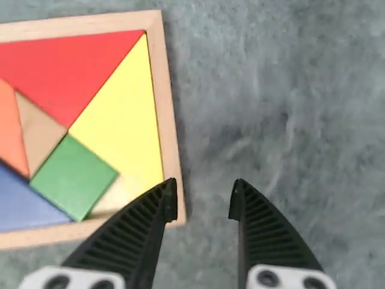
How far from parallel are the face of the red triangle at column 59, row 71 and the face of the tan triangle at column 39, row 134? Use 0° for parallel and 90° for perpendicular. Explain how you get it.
Normal (right, down, forward): x=0.05, y=0.05, z=-1.00
Other normal: x=0.03, y=0.08, z=-1.00
Result: 2°
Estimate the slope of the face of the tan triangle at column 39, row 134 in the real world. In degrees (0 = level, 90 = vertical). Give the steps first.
Normal (right, down, forward): x=0.03, y=0.08, z=-1.00
Up: x=0.05, y=0.05, z=-1.00
Result: 2°
